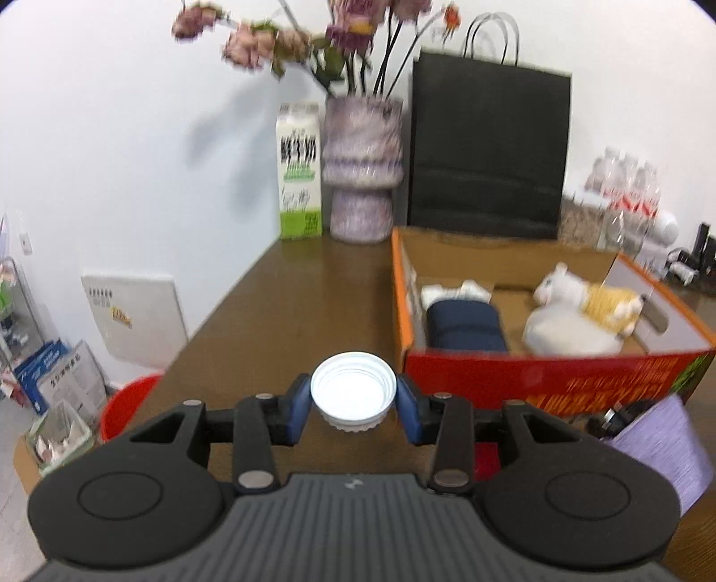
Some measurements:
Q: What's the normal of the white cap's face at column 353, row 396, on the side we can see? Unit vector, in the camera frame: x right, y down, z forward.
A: x=0.02, y=-0.77, z=-0.64
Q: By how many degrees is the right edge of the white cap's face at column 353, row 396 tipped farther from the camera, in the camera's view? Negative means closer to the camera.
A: 1
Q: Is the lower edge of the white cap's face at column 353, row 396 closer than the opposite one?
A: yes
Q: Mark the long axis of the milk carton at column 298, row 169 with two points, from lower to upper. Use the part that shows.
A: column 300, row 237 and column 298, row 102
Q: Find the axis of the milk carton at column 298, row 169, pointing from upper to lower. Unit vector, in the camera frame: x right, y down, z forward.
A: x=-0.02, y=0.90, z=0.44
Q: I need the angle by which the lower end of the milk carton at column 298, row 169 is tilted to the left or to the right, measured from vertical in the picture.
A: 1° to the right
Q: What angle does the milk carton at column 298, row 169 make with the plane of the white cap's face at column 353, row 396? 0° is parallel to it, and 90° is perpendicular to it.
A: 76°
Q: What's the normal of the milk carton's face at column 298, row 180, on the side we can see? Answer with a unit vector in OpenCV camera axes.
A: x=0.13, y=0.45, z=-0.88
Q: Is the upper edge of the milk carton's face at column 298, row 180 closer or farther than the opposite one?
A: closer
